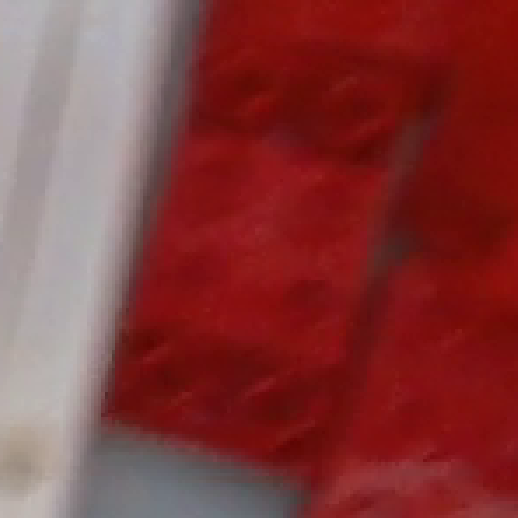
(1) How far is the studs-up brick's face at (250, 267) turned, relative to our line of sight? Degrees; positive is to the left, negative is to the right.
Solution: -13
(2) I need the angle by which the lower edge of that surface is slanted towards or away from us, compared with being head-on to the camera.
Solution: Towards us by 19°
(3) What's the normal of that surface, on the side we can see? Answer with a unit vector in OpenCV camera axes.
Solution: (0.21, -0.32, -0.92)
